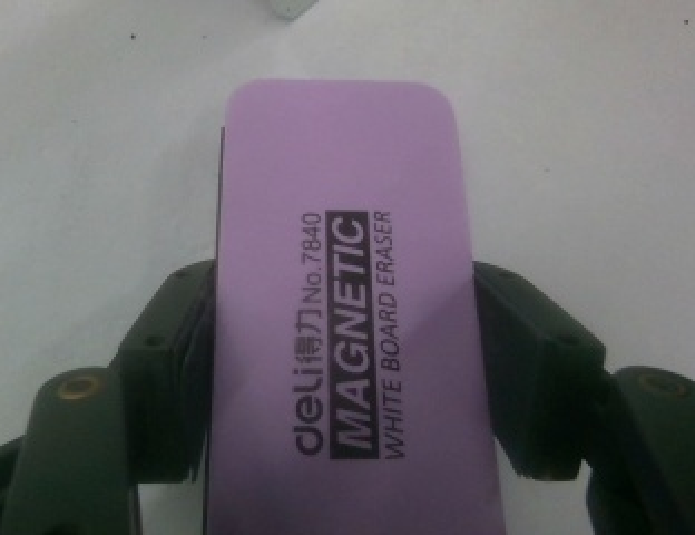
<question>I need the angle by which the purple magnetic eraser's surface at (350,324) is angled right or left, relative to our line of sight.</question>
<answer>10° right</answer>
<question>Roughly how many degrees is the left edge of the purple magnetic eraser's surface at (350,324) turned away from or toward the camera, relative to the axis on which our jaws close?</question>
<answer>3° toward</answer>
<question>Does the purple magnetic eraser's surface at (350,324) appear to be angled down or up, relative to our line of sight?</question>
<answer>up</answer>
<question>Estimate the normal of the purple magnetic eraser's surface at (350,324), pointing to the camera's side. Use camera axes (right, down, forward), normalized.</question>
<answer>(0.16, -0.26, -0.95)</answer>
